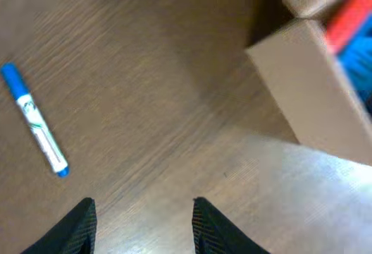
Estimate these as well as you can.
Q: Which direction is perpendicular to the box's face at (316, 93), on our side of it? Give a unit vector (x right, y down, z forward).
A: [-0.85, 0.52, -0.05]
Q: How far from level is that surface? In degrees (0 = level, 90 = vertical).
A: 89 degrees
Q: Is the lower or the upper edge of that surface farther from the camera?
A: lower
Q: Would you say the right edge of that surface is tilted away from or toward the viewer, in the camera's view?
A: toward
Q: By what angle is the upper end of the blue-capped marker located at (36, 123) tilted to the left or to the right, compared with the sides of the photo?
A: 28 degrees left
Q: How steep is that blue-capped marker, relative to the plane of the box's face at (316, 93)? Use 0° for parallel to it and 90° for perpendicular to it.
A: 6 degrees
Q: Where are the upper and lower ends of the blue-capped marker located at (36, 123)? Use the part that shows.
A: (4, 63) and (65, 176)
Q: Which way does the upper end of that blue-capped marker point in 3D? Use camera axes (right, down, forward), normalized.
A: [-0.42, -0.89, -0.17]
